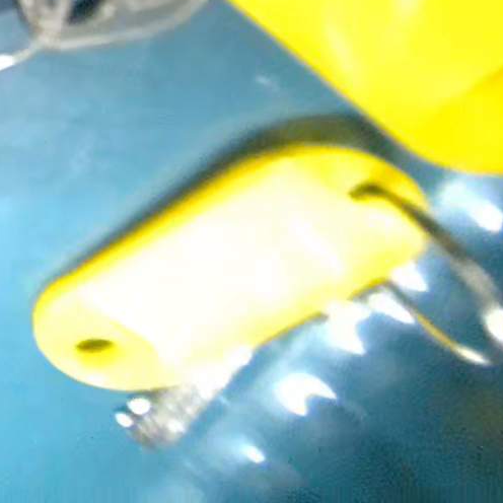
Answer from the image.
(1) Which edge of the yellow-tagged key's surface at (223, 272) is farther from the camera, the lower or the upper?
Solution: lower
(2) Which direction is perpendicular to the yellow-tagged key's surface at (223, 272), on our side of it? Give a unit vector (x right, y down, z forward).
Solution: (0.36, 0.70, -0.61)
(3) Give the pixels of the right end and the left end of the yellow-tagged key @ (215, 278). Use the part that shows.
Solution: (398, 169) and (57, 373)
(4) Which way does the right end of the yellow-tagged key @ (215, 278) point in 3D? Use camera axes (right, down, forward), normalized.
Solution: (0.76, -0.60, -0.24)
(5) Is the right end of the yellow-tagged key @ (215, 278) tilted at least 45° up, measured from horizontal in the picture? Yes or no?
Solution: no
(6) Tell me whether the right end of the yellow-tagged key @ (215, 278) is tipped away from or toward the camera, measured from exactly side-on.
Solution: toward
